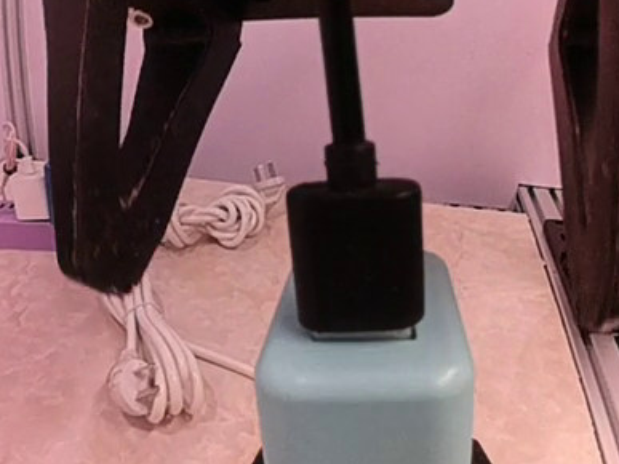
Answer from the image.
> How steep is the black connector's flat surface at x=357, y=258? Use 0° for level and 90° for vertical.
71°
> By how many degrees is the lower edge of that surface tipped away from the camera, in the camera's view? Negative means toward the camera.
11
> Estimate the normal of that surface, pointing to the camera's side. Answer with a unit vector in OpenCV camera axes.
x=-0.01, y=0.15, z=-0.99
